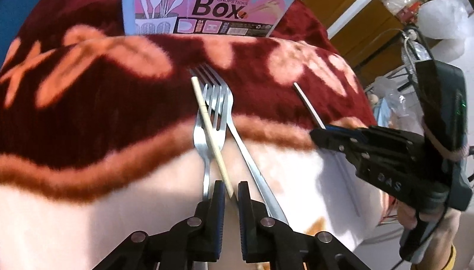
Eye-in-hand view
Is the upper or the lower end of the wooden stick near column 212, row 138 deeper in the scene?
upper
